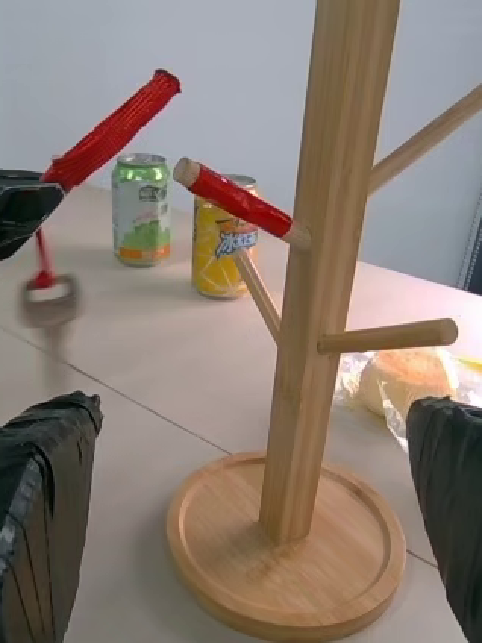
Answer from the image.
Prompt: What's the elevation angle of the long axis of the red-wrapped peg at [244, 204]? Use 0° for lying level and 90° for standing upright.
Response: 29 deg

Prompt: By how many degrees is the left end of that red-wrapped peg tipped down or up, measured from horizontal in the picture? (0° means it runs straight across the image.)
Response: 29 deg up

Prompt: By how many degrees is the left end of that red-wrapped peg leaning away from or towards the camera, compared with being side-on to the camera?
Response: 47 deg towards

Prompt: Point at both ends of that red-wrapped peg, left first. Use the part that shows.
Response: [175, 166] and [311, 242]

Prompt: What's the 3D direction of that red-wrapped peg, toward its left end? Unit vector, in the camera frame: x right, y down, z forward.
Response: (-0.61, -0.20, -0.77)

